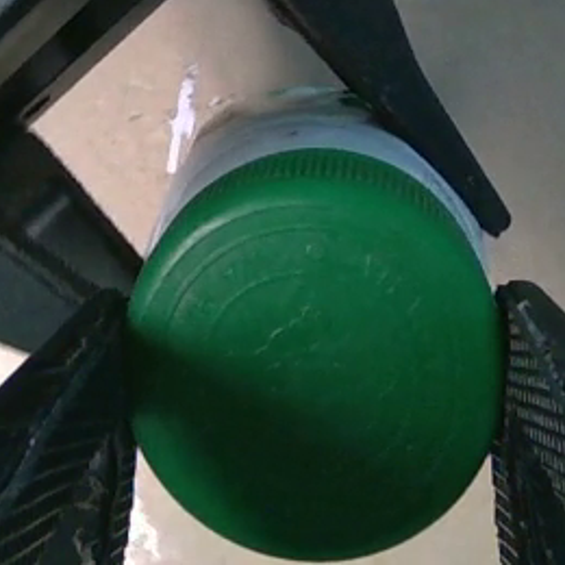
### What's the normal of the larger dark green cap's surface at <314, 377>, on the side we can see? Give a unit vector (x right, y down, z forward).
[-0.09, 0.32, -0.94]

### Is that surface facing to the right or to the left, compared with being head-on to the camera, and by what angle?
Left by 3 degrees.

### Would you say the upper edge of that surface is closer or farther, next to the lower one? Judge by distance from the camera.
Closer.

